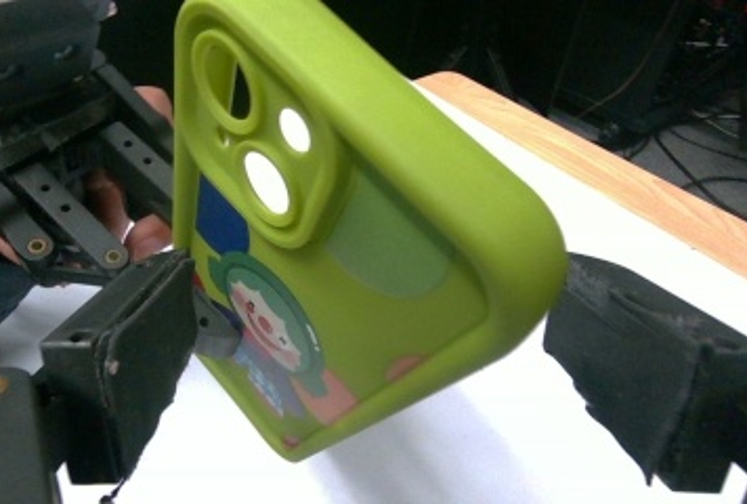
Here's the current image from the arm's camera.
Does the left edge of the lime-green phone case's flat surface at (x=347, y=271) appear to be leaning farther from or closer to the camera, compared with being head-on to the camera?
Farther
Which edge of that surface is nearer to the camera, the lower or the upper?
The upper edge
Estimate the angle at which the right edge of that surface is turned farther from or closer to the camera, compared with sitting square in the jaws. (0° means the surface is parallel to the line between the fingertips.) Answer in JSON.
{"direction": "closer", "degrees": 41}
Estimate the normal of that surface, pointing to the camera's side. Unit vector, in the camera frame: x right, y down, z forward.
(-0.60, 0.52, -0.60)
